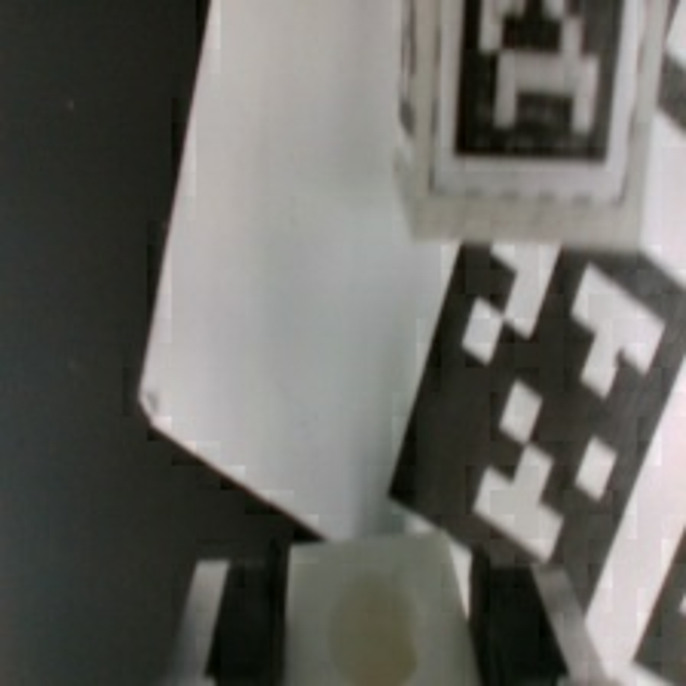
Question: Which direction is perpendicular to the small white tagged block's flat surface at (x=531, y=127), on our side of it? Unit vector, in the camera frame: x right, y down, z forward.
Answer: [-0.01, 0.32, -0.95]

